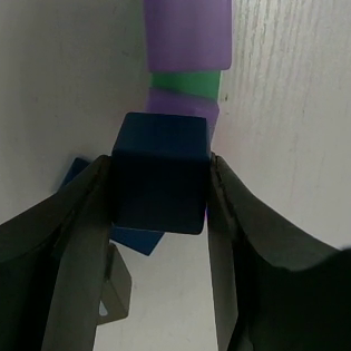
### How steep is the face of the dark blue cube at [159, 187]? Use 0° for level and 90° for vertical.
5°

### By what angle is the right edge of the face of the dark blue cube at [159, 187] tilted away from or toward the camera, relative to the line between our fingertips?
toward the camera by 2°

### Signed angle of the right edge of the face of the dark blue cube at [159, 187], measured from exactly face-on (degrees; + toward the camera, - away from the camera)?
6

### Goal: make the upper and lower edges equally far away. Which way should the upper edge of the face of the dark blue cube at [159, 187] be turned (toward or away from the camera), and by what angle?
turn it away from the camera by 35°

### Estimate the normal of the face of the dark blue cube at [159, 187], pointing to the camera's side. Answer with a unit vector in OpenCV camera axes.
(-0.05, 0.55, -0.83)

